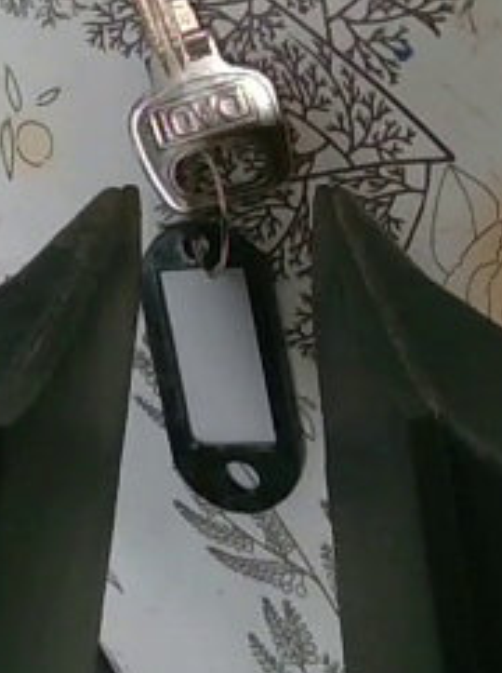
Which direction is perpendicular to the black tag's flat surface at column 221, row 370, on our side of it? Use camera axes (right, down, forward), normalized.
x=-0.31, y=0.40, z=-0.86
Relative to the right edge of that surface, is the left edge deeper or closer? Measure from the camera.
deeper
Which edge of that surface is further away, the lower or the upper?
lower
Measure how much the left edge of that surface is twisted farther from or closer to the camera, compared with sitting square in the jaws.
farther by 18°
